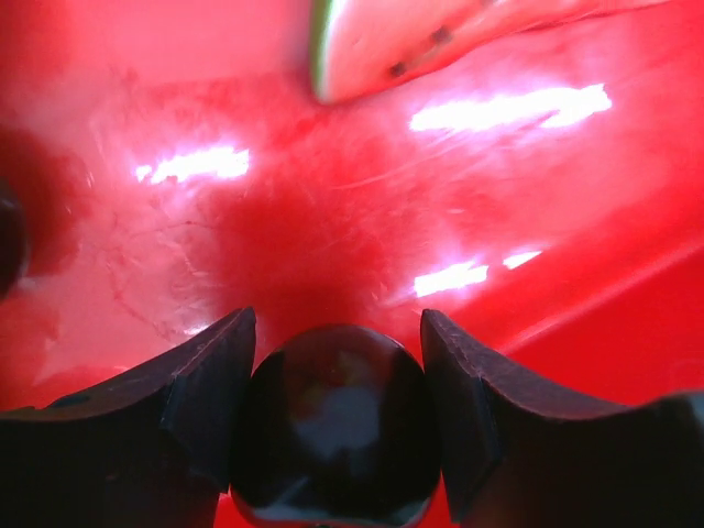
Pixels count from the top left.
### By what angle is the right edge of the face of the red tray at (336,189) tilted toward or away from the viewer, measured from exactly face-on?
7° away from the viewer

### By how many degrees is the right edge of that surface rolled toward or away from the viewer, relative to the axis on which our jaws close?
9° away from the viewer

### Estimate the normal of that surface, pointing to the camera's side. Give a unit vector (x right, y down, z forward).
x=0.15, y=0.27, z=-0.95

